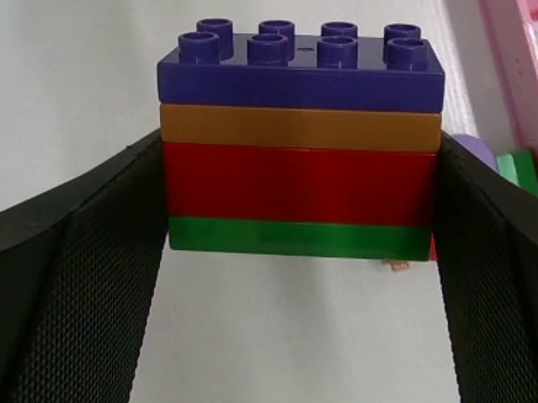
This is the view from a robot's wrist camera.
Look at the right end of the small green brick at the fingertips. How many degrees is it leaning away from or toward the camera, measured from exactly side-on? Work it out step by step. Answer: Ends: right (429,246); left (168,232)
Axis, left to right (right, down, forward): (0.99, 0.06, -0.11)
Result: 3 degrees toward.
